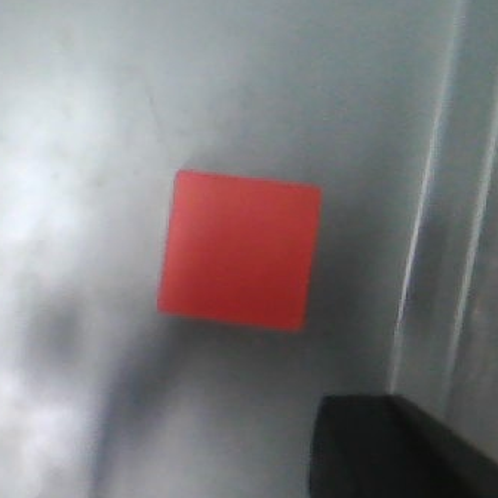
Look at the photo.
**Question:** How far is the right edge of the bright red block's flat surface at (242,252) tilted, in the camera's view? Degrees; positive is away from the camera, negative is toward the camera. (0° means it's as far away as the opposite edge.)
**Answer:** 6

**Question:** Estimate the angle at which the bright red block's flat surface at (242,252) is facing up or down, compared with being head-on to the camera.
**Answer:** Up by 1 degree.

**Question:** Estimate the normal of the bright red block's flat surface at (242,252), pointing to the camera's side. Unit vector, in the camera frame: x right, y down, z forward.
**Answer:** x=0.12, y=-0.03, z=-0.99

